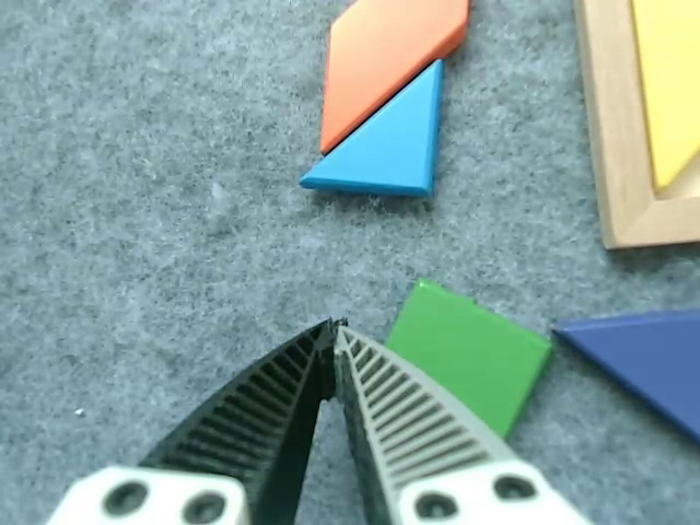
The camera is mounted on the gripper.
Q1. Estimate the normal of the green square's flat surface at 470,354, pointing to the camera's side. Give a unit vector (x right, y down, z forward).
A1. [-0.20, -0.06, -0.98]

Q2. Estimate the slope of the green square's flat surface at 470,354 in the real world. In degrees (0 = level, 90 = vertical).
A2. 2°

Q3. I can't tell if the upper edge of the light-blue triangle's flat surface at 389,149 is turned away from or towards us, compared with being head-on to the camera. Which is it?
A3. Away

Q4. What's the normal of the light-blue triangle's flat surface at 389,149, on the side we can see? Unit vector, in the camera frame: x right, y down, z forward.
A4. [-0.19, -0.10, -0.98]

